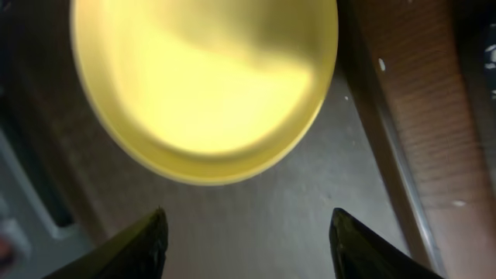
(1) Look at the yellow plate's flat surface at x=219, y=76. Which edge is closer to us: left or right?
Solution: Right.
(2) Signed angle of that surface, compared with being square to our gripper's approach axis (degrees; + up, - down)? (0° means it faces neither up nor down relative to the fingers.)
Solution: 9
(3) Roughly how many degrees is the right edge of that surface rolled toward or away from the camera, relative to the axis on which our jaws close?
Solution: 18 degrees toward.
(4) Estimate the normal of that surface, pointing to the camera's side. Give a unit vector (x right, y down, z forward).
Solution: (-0.31, 0.26, -0.91)
